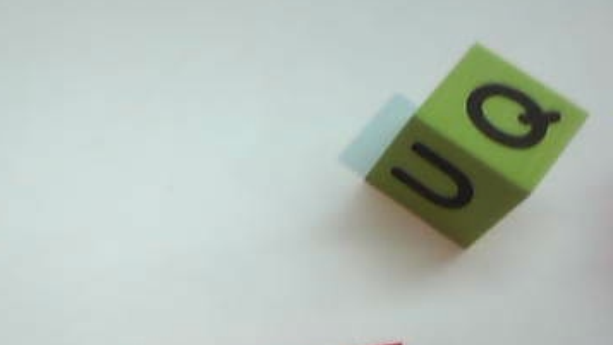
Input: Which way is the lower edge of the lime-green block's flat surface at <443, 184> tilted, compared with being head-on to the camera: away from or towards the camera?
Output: away from the camera
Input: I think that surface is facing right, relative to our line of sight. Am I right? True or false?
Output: false
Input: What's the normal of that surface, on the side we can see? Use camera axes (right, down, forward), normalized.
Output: (-0.55, 0.61, -0.57)
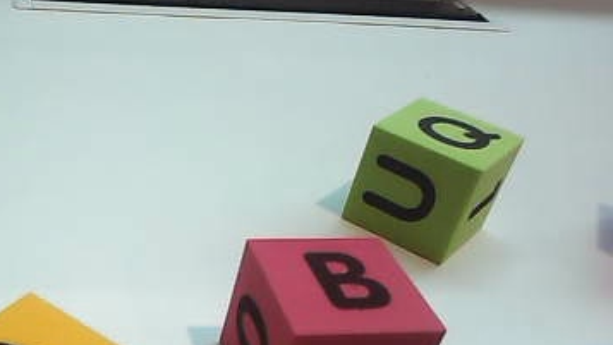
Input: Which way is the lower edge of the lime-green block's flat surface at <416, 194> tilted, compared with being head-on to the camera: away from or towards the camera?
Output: away from the camera
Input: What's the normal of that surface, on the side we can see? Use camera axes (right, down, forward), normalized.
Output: (-0.50, 0.28, -0.82)
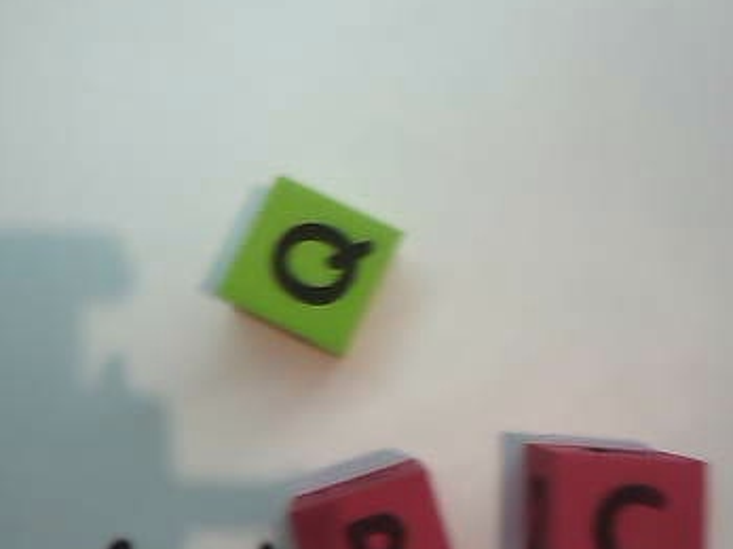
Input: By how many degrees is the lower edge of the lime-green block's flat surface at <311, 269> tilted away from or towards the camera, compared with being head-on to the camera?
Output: 6° towards the camera
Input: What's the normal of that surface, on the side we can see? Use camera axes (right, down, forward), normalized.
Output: (0.03, -0.10, -0.99)
